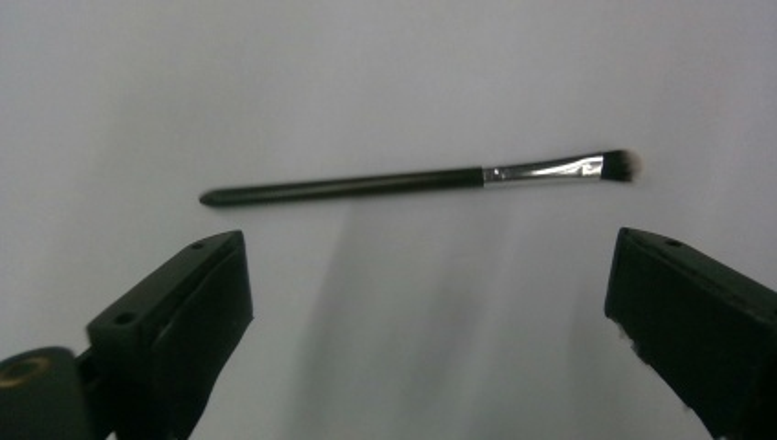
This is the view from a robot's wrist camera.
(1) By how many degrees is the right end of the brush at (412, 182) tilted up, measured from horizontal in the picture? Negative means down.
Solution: 5
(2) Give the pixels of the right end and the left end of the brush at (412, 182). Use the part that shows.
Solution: (638, 164) and (200, 199)
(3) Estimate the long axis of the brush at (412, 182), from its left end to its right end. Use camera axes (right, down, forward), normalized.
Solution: x=1.00, y=-0.08, z=-0.06
